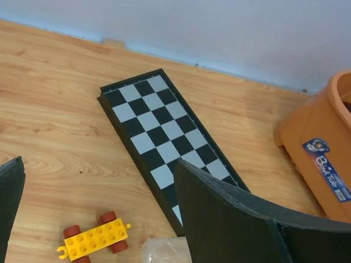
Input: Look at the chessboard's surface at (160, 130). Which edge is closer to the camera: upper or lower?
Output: Lower.
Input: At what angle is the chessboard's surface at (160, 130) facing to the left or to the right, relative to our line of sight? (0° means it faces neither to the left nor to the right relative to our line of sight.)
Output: Right by 24°.
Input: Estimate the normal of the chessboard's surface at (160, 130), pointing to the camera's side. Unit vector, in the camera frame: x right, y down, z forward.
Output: x=0.41, y=-0.46, z=-0.79
